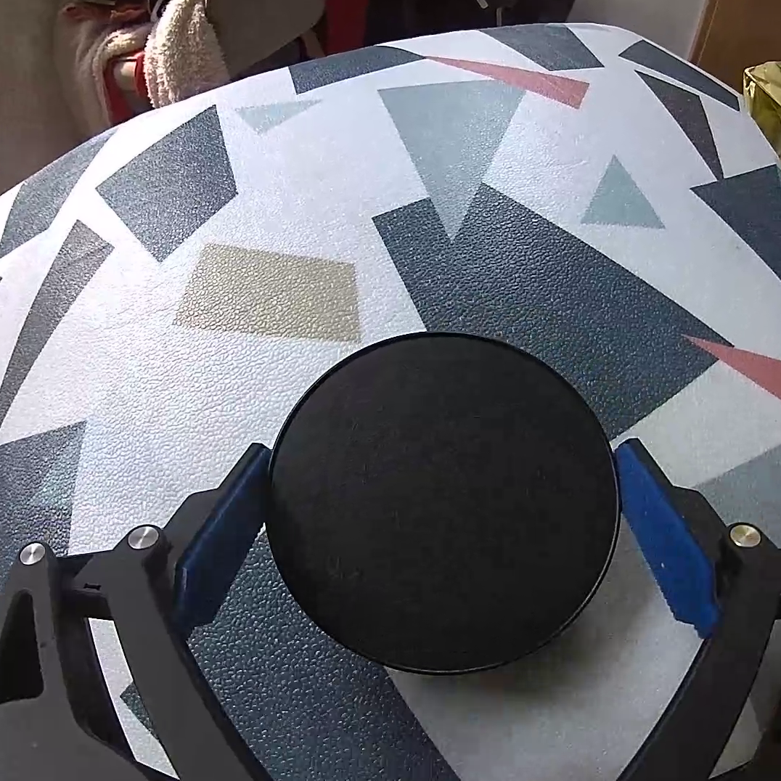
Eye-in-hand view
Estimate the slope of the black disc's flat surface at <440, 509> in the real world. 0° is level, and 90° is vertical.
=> 7°
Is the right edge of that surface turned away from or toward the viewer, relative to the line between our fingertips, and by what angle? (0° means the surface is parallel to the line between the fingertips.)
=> 1° toward the viewer
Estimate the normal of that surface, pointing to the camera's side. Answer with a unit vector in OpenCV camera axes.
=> [-0.11, -0.31, -0.94]
